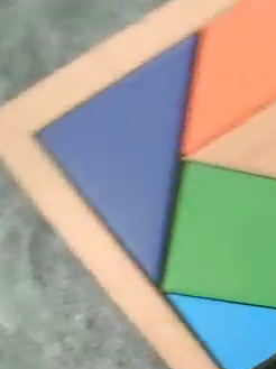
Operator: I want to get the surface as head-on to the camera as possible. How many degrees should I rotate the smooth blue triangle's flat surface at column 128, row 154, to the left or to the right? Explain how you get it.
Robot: Normal (right, down, forward): (-0.23, -0.17, -0.96)
Result: turn it right by 14°
